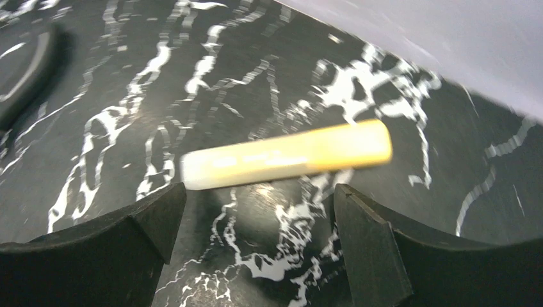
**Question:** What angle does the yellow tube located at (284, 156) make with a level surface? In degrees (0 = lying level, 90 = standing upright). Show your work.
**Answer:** Ends: left (181, 173); right (390, 139)
Axis, right to left (right, down, forward): [-0.98, 0.16, 0.14]
Up: [-0.13, -0.18, -0.98]
Result: 3°

